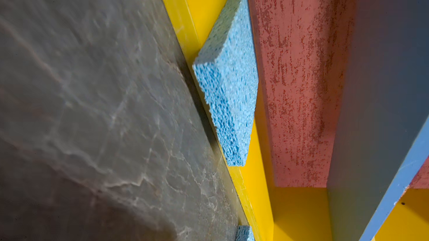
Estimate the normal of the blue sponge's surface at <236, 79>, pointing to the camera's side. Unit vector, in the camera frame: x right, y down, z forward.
(0.93, -0.10, -0.36)
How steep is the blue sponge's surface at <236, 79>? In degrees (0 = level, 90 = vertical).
0 degrees
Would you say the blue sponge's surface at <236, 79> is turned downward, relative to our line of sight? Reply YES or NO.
NO
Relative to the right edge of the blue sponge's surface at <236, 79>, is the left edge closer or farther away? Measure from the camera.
closer
